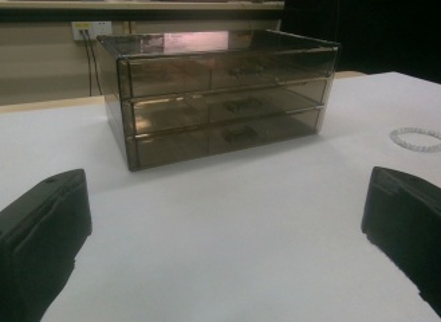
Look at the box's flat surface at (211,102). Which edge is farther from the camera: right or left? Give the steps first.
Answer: Normal (right, down, forward): [0.46, 0.46, -0.75]
Result: The right edge.
